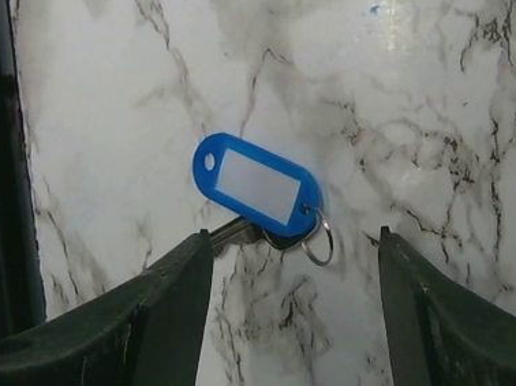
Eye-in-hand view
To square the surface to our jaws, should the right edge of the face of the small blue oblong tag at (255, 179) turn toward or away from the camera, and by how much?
turn it away from the camera by 28 deg
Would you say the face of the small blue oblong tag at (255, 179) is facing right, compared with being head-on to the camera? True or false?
false
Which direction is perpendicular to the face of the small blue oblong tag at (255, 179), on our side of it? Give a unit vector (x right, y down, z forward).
(-0.56, 0.08, -0.83)
